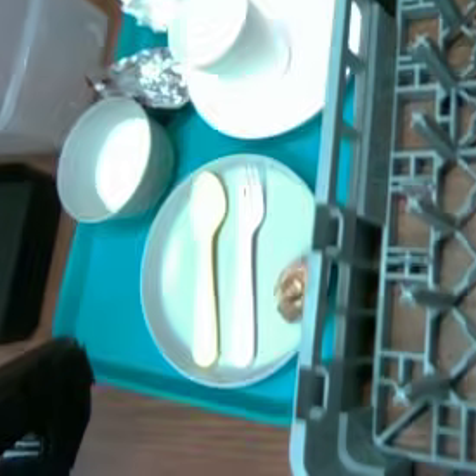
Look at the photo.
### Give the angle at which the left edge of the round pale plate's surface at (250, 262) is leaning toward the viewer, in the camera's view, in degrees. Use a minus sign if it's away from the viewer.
-34

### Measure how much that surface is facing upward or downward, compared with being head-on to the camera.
Upward by 7°

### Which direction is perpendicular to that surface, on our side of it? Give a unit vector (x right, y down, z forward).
x=-0.58, y=-0.13, z=-0.81

